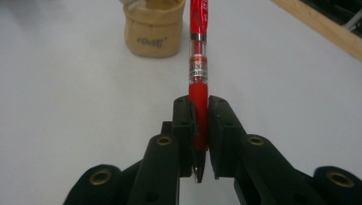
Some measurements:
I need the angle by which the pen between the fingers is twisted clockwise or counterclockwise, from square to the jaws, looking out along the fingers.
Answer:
1° counterclockwise
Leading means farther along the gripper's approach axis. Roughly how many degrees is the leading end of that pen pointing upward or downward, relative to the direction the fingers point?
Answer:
59° upward
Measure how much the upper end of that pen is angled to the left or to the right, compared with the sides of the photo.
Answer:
2° to the left
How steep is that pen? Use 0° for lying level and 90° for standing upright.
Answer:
17°
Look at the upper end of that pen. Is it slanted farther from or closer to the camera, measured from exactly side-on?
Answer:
farther from the camera
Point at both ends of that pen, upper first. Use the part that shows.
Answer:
(196, 0) and (202, 182)
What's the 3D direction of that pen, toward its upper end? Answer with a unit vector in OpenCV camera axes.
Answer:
x=-0.01, y=-0.97, z=0.23
